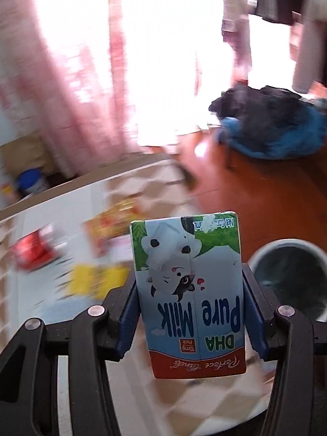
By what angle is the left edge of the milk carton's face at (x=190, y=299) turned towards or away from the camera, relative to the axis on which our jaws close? Away by 5 deg.
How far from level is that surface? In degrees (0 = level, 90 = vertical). 29 deg.
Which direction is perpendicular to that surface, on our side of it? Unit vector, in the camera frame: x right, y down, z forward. x=-0.19, y=-0.09, z=-0.98
